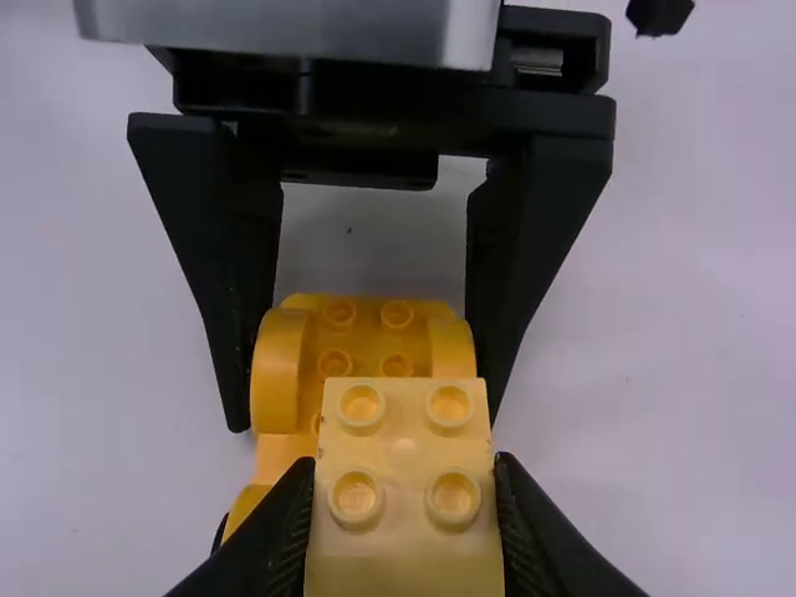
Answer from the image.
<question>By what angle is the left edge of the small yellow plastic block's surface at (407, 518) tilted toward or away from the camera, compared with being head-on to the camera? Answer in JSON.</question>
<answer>{"direction": "toward", "degrees": 2}</answer>
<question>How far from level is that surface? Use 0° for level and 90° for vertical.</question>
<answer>6°</answer>
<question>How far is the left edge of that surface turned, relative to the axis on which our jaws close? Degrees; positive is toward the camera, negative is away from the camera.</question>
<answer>2</answer>
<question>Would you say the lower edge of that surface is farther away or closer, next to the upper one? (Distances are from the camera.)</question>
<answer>closer</answer>
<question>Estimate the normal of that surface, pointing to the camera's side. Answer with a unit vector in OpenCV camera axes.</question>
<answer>x=0.02, y=-0.60, z=-0.80</answer>
